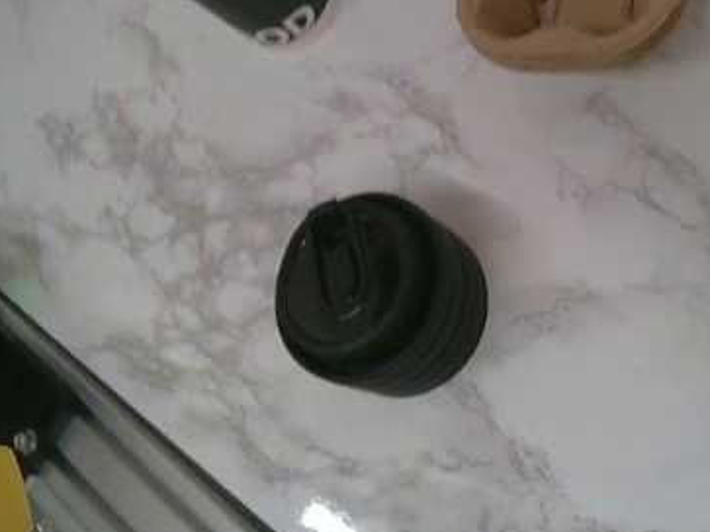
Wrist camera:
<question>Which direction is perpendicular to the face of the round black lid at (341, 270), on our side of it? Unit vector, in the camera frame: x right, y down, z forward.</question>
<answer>[-0.49, -0.27, -0.83]</answer>
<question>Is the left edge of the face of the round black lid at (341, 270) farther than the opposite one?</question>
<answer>Yes.</answer>
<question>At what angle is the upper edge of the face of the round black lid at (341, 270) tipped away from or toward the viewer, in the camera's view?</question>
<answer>18 degrees away from the viewer.</answer>
